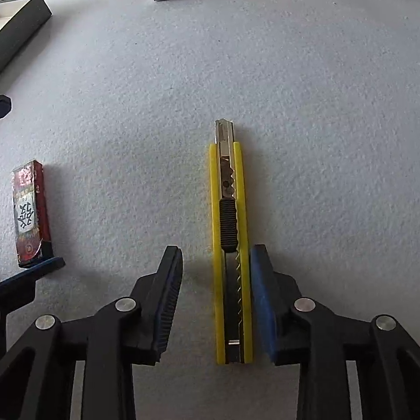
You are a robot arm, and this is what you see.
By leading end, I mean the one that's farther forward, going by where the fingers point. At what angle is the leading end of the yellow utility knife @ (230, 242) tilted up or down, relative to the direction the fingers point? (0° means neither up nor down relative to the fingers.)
Up by 59 degrees
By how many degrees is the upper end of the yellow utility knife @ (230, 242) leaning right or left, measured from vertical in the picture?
Left by 3 degrees
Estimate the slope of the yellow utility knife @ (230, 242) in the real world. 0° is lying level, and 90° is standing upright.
2 degrees
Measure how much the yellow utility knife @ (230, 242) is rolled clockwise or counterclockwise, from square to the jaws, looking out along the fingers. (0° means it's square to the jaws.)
Counterclockwise by 3 degrees
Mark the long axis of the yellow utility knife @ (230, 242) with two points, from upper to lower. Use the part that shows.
(223, 119) and (234, 363)
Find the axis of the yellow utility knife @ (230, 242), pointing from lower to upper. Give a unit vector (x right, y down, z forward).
[-0.03, -0.98, 0.19]
